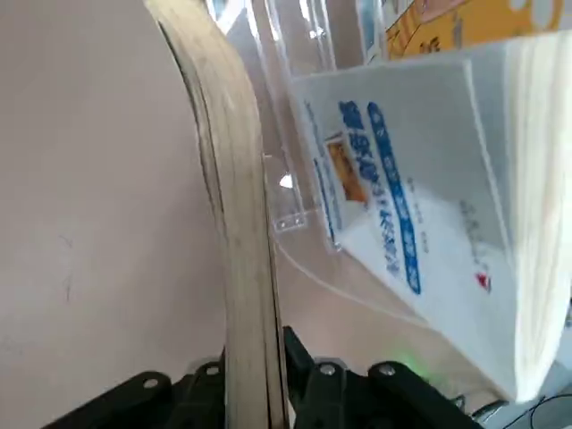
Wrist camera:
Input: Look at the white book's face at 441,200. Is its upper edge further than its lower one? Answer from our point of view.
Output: No.
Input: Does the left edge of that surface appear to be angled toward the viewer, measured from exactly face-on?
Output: No.
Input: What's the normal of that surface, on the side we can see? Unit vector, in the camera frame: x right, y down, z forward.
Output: (-0.90, 0.40, -0.15)
